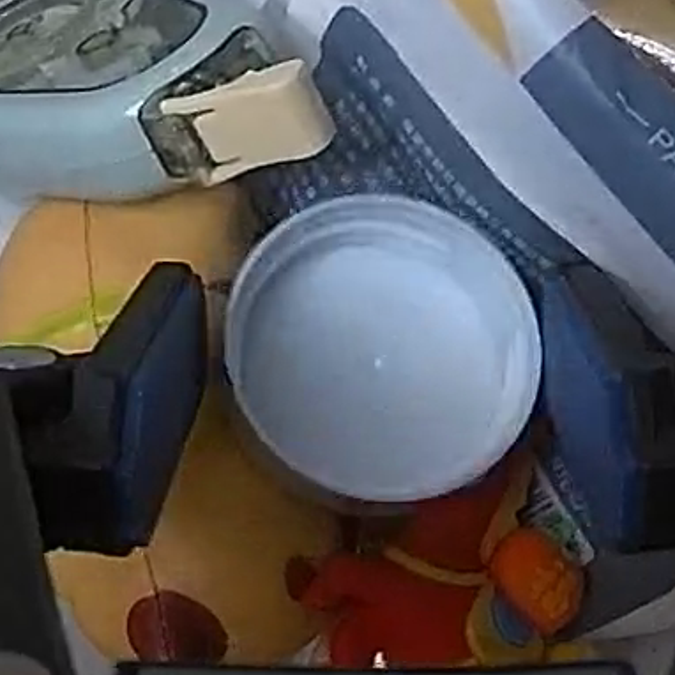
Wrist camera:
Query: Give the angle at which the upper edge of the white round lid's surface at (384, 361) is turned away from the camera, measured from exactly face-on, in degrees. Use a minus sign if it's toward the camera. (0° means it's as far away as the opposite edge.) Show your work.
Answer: Normal (right, down, forward): [-0.09, -0.39, -0.92]
Result: 22
